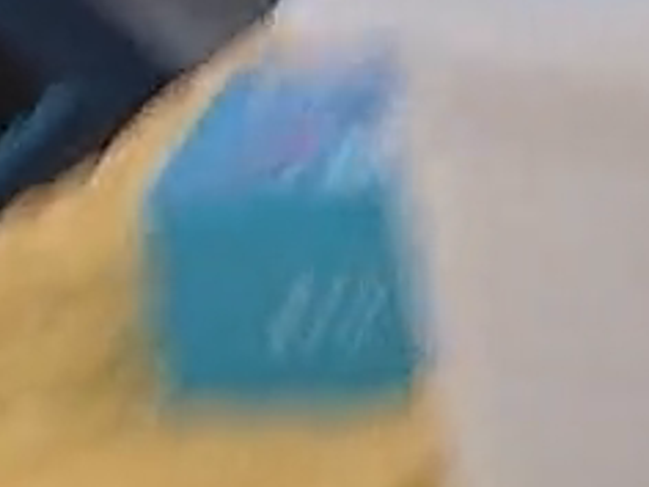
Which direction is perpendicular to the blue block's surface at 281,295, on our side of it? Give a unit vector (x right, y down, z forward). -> (-0.26, 0.23, -0.94)
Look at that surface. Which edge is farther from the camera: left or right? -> left
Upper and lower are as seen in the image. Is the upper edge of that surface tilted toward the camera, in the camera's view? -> yep
